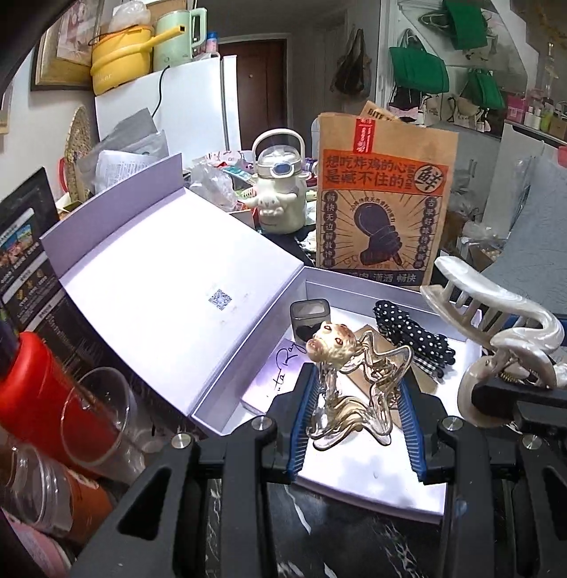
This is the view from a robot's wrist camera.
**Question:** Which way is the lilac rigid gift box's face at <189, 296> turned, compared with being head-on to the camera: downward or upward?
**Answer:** Up.

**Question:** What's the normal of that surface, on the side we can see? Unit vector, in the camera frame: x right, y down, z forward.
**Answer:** x=0.24, y=-0.58, z=-0.78

